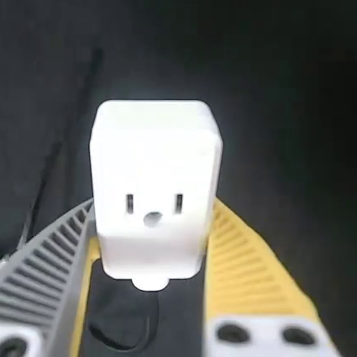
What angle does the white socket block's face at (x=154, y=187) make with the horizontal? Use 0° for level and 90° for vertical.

28 degrees

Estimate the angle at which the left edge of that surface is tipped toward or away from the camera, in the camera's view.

Toward by 1 degree

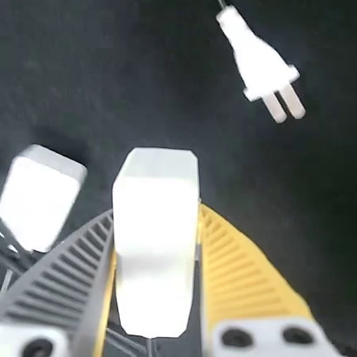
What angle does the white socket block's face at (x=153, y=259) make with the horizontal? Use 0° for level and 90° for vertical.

3 degrees

